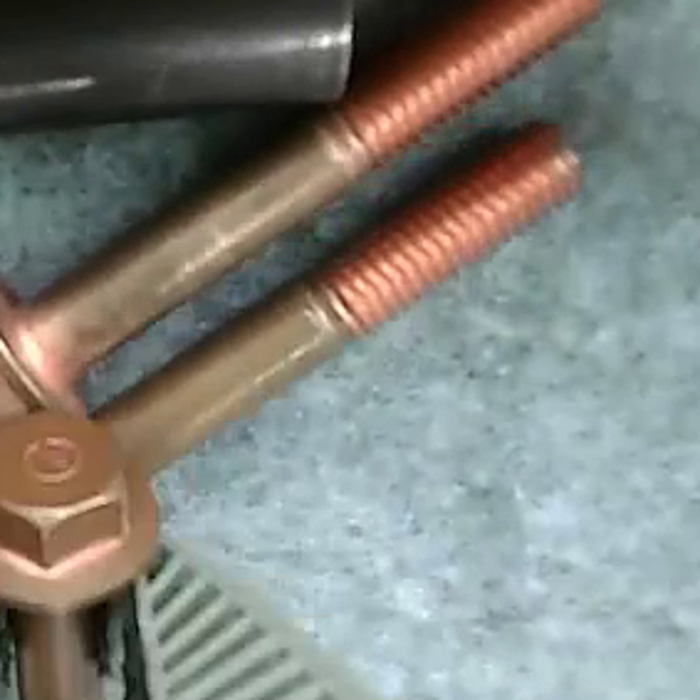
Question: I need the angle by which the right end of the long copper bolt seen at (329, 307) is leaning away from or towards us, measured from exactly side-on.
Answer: 2° away

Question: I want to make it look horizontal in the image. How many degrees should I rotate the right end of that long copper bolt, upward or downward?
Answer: Turn it 33° down

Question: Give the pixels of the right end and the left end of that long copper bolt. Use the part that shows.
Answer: (572, 151) and (113, 446)

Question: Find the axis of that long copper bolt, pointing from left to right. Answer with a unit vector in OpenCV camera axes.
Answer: [0.84, -0.54, 0.02]

